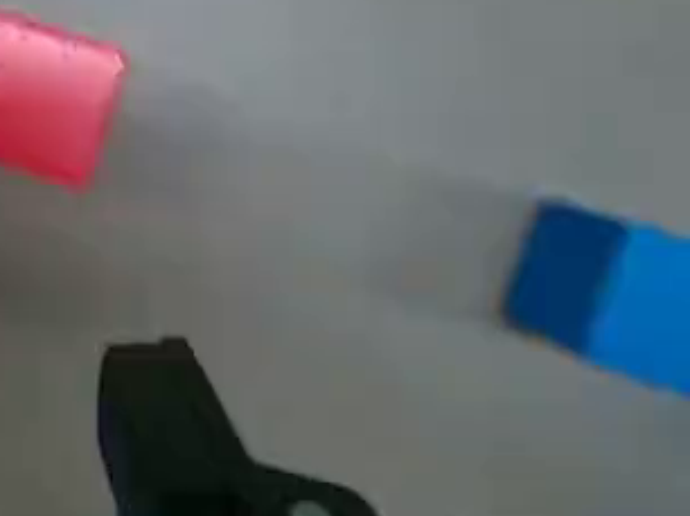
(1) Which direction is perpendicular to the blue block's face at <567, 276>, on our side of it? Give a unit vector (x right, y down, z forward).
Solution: (-0.89, -0.27, -0.37)
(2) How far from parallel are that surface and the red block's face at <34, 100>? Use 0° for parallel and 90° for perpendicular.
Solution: 90°
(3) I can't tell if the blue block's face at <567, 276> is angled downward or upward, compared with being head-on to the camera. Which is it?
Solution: up
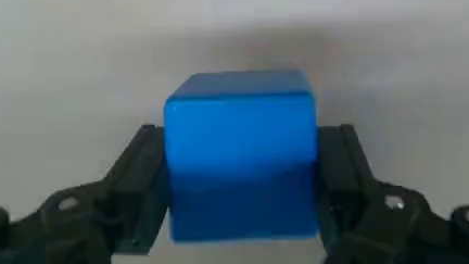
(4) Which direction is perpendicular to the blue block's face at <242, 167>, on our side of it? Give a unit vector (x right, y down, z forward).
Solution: (-0.08, 0.31, -0.95)
